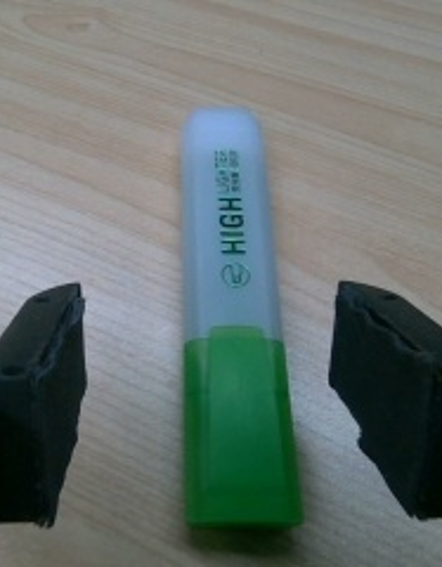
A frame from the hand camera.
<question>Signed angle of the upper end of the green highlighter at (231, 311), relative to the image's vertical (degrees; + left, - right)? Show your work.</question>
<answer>Ends: upper (220, 107); lower (242, 525)
Result: 3</answer>
